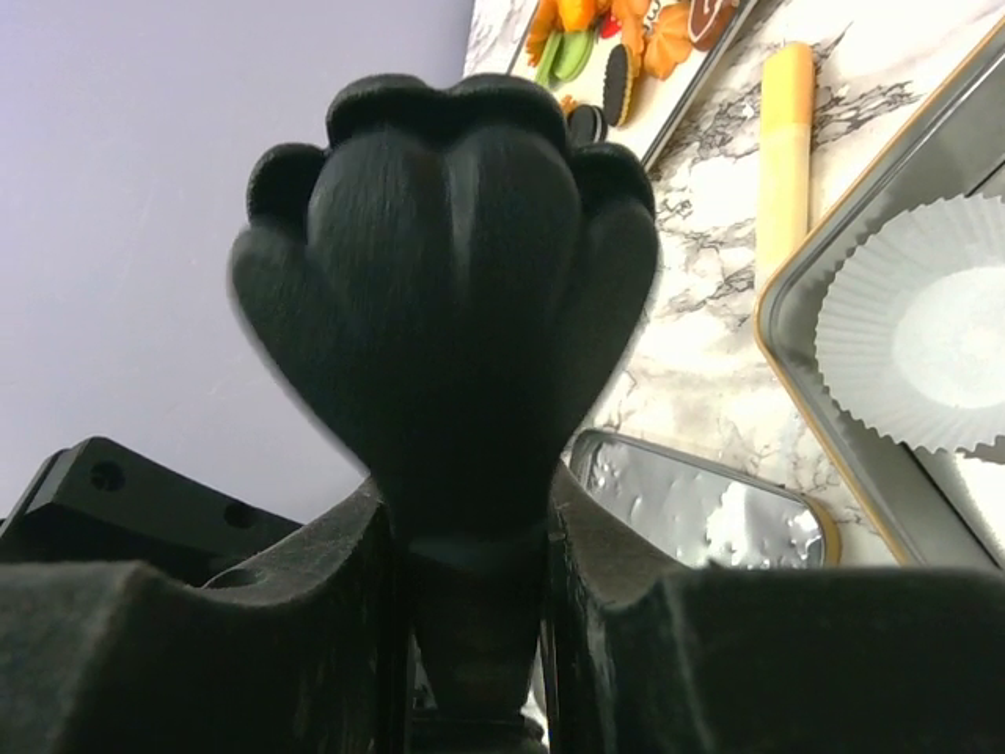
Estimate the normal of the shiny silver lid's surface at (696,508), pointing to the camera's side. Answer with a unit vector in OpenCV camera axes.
x=-0.89, y=-0.14, z=-0.44
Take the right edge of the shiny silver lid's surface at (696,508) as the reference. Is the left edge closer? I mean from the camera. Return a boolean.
false
